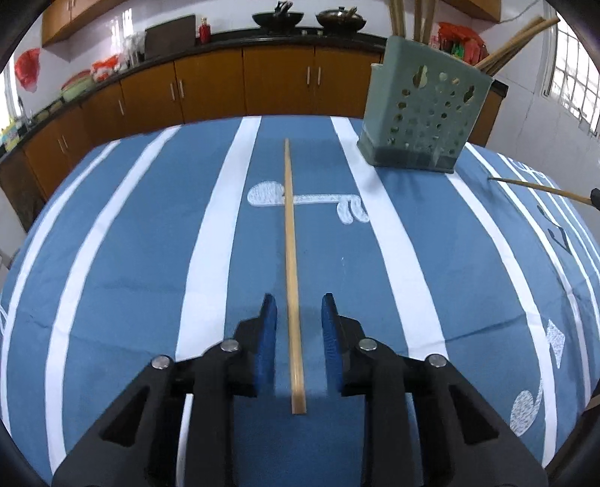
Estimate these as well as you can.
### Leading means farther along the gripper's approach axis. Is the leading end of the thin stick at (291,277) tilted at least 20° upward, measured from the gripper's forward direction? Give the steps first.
Ends: upper (287,138); lower (298,414)
Axis, lower to upper (right, down, forward): x=-0.06, y=-0.77, z=0.63
Fingers: x=-0.01, y=-0.27, z=0.96
Result: yes

